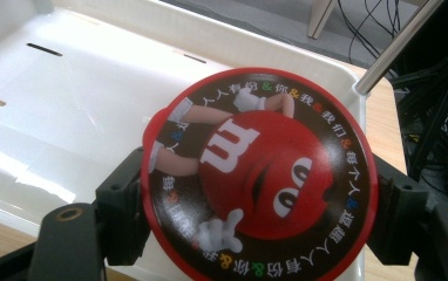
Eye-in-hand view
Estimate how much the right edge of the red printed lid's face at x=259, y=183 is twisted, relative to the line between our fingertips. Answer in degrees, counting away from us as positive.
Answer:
-1
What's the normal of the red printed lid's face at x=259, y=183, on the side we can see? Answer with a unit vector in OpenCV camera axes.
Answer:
x=-0.01, y=-0.24, z=-0.97
